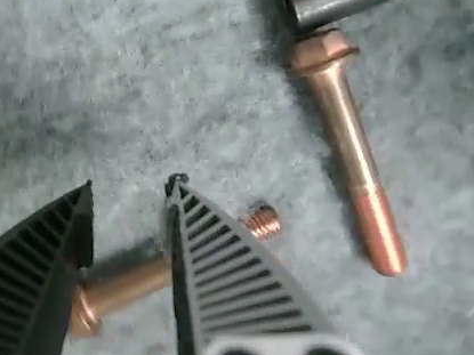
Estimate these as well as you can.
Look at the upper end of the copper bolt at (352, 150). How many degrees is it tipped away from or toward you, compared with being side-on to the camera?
Toward by 18 deg.
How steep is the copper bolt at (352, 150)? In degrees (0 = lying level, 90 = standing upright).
6 deg.
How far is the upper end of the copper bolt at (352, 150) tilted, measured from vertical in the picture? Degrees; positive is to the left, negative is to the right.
18
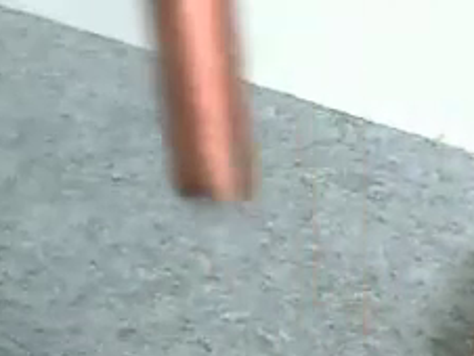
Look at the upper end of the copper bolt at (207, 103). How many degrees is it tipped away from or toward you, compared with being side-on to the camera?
Away by 5 deg.
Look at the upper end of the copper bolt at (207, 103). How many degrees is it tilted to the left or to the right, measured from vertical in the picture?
Left by 6 deg.
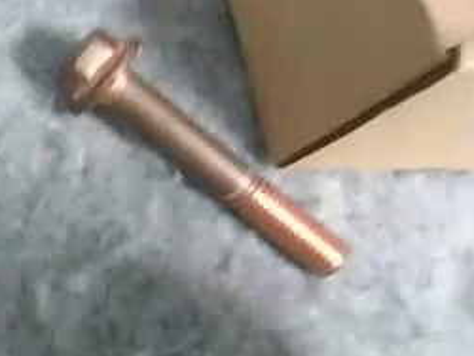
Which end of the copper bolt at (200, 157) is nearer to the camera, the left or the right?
Left.
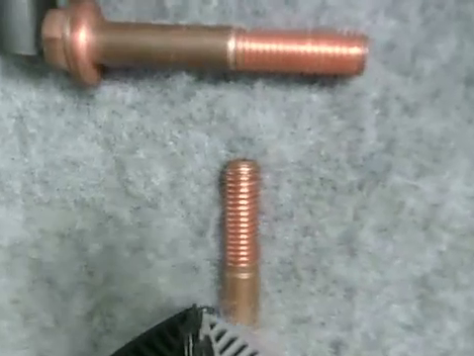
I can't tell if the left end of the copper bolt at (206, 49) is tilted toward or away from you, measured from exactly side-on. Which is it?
Away.
